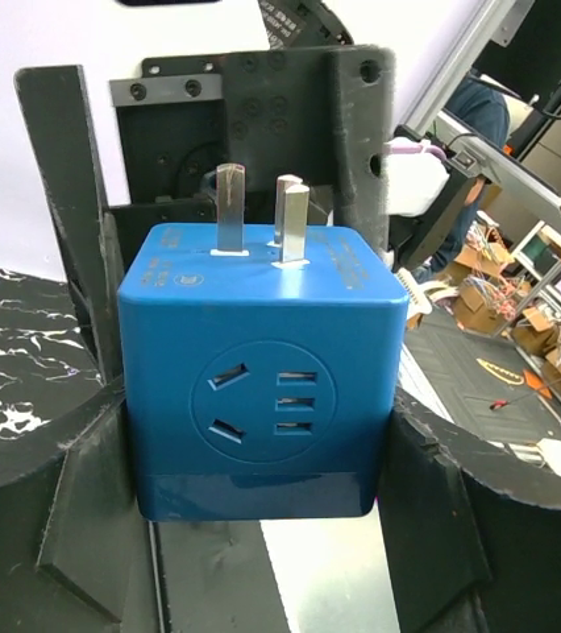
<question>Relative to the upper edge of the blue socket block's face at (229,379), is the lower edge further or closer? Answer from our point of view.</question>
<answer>Further</answer>
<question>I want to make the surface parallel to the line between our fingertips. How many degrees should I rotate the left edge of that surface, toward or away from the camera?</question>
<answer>Turn it 4° away from the camera</answer>
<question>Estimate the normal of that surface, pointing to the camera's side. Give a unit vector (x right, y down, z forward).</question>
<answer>(0.08, 0.40, -0.91)</answer>
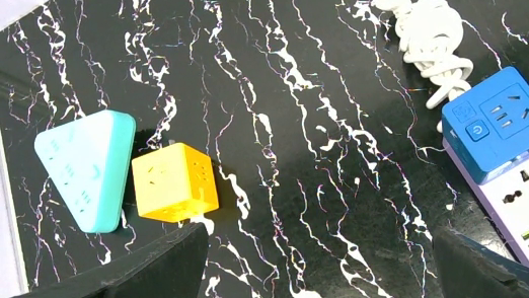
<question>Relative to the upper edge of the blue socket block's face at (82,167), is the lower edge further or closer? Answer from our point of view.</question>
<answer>Closer</answer>
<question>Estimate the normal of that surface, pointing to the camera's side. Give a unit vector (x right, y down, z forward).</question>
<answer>(-0.50, -0.16, -0.85)</answer>
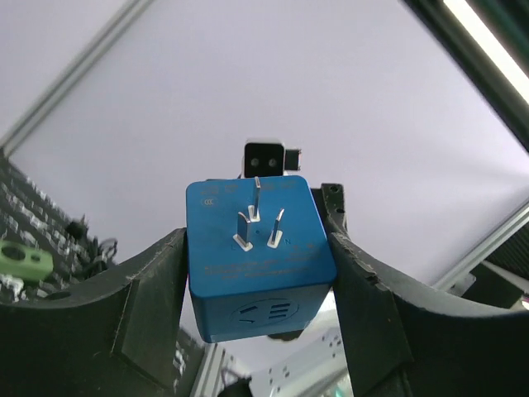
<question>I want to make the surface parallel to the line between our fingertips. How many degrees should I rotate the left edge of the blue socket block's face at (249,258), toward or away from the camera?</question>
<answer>Turn it 5° away from the camera</answer>
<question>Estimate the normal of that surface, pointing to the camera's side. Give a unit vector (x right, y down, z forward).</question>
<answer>(0.09, -0.63, -0.77)</answer>
